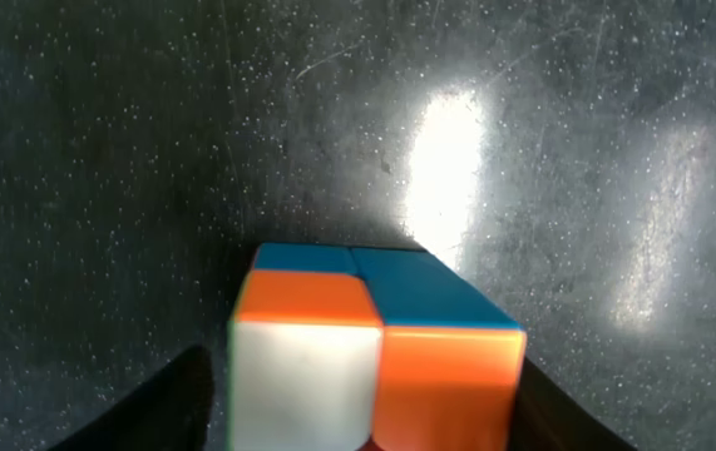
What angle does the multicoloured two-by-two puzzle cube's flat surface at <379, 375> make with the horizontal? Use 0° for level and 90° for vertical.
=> 4 deg
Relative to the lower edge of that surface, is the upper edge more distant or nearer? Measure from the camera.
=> Nearer
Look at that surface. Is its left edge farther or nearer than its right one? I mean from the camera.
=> Nearer
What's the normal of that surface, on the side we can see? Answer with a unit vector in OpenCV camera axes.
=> (0.11, 0.13, -0.98)
